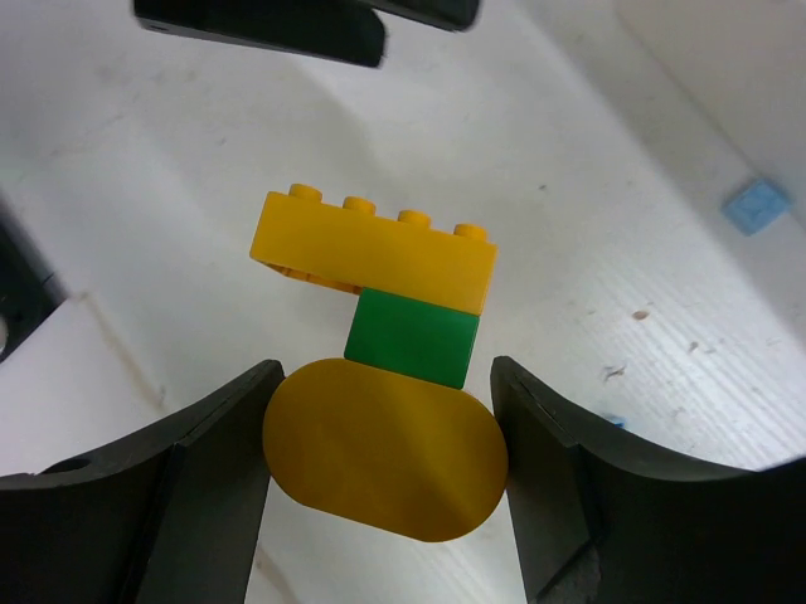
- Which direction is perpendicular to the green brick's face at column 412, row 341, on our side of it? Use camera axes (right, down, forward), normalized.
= x=-0.17, y=-0.18, z=-0.97
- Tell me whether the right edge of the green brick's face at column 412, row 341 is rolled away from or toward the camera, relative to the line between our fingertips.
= toward the camera
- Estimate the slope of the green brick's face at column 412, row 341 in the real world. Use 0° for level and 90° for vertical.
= 4°
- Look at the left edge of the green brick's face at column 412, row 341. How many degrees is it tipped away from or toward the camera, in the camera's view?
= away from the camera by 9°
